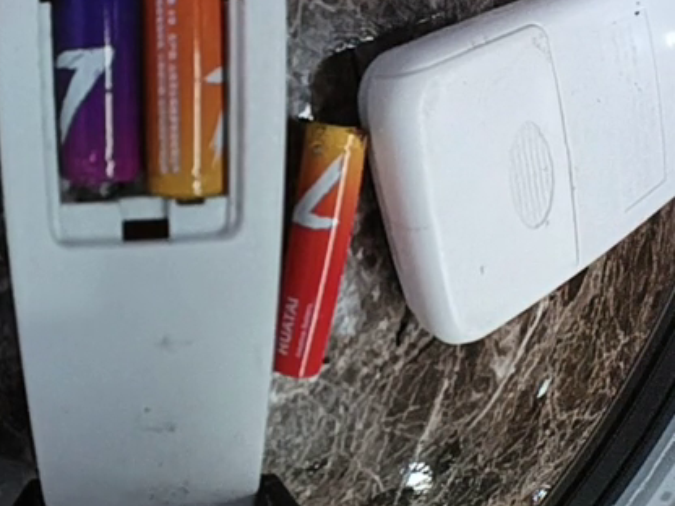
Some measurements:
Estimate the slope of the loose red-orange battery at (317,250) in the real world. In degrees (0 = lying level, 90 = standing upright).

1°

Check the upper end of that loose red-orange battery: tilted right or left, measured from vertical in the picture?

right

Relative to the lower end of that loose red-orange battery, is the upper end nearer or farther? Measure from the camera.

nearer

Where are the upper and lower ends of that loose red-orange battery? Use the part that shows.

(333,121) and (295,378)

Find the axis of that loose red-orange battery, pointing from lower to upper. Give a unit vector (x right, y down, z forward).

x=0.15, y=-0.95, z=-0.27

